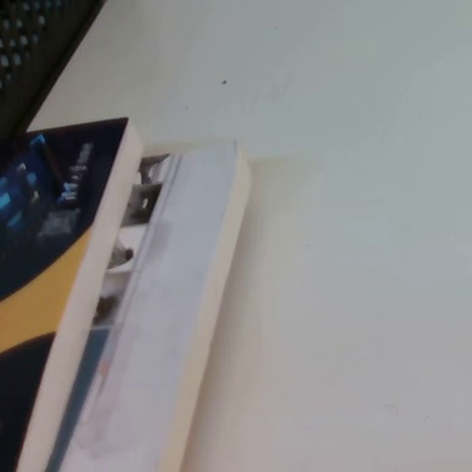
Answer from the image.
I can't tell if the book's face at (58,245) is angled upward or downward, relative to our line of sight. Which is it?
up
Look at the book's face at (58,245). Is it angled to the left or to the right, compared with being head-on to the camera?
left
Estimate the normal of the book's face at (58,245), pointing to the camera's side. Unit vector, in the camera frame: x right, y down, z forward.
x=-0.27, y=-0.68, z=-0.68
